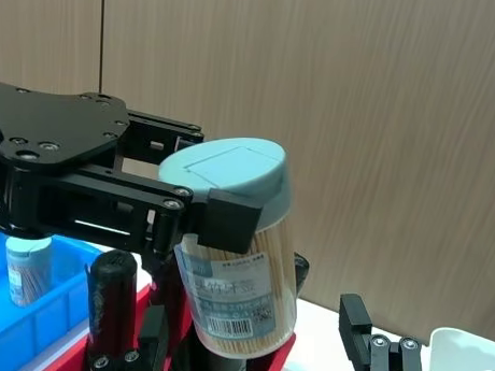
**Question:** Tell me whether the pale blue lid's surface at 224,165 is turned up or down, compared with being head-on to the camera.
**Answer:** up

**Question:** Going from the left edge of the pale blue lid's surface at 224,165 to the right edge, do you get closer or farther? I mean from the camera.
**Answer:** closer

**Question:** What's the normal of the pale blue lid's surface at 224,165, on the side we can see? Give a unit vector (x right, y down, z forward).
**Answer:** [-0.08, -0.89, -0.44]

